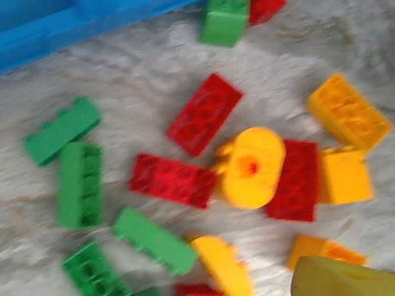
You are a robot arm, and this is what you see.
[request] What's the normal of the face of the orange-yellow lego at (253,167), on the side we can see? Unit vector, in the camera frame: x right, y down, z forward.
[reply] x=0.26, y=-0.10, z=-0.96
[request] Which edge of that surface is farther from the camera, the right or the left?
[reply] Right
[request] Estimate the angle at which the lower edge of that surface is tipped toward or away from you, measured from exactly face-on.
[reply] 3° toward
